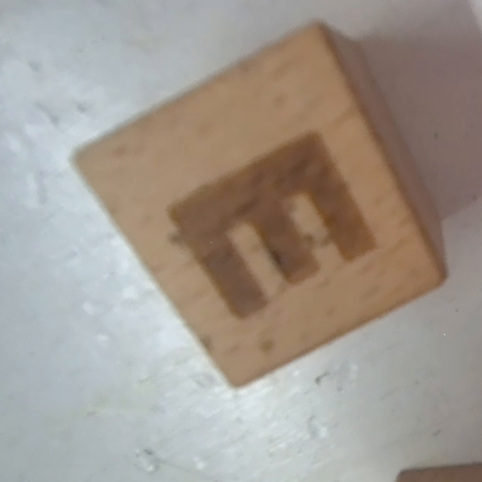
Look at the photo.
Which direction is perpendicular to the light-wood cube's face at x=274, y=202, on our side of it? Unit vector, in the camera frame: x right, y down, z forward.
[-0.29, 0.26, -0.92]
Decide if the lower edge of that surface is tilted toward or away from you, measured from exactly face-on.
Away.
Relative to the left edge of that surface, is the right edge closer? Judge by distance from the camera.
Yes.
